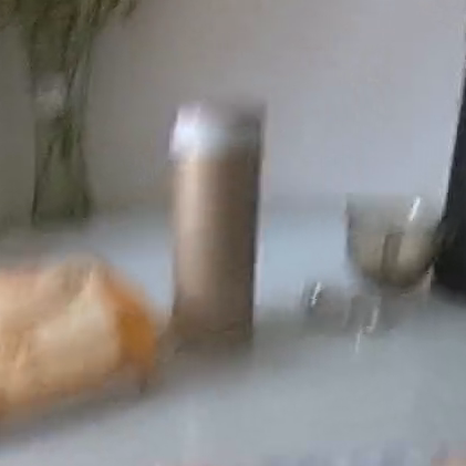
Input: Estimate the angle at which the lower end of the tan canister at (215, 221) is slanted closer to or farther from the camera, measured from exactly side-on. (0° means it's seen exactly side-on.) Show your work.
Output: Ends: lower (215, 341); upper (218, 102)
Axis, upper to lower (right, down, forward): (0.00, 0.97, 0.24)
Result: 14° farther from the camera
